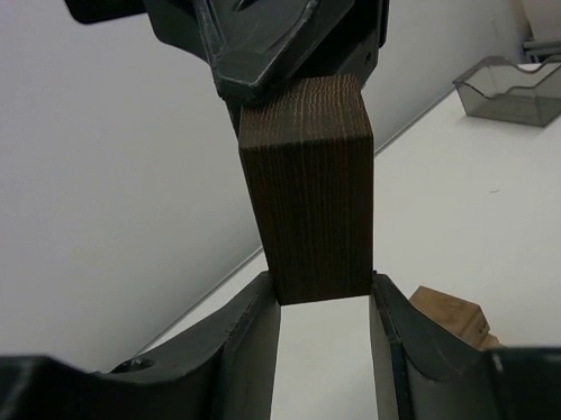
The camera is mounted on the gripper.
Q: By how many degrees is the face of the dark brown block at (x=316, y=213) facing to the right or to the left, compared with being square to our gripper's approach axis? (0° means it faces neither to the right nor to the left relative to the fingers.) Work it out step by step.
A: Normal (right, down, forward): [-0.01, 0.68, -0.73]
Fingers: [0.09, -0.73, 0.67]
Result: right by 5 degrees
